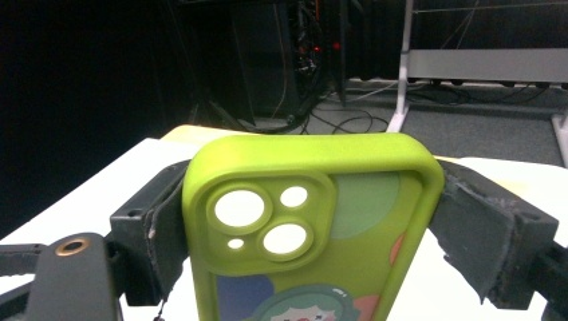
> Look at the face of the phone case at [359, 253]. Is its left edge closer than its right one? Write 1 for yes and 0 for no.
1
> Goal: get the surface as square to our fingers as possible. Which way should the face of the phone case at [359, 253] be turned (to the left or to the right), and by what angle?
turn it left by 9°
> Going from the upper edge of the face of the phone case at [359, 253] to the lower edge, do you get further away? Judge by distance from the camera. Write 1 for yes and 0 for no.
1
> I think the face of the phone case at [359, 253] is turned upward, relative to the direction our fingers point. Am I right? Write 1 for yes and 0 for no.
0
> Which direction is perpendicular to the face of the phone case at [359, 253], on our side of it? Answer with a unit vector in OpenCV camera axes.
[0.16, 0.45, -0.88]
